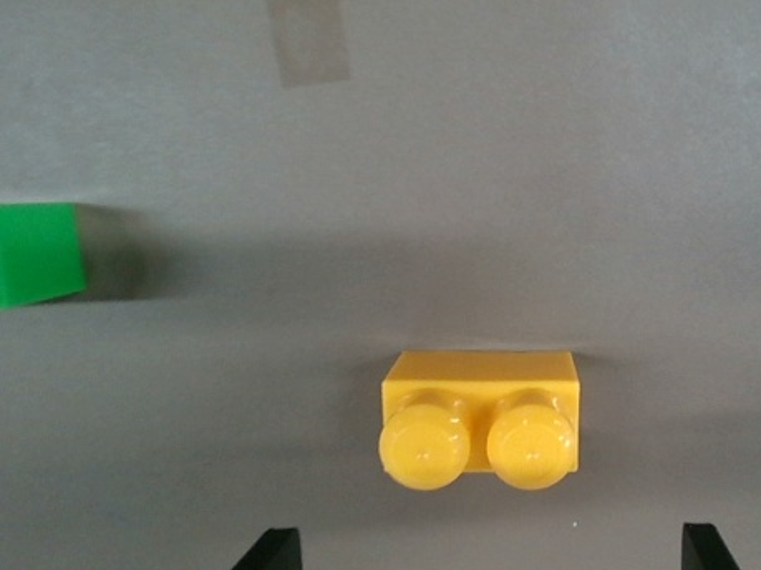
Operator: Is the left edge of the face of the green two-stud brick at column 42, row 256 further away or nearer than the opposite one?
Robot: Nearer
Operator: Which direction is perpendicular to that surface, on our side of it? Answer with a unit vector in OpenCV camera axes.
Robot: (0.97, -0.09, -0.23)
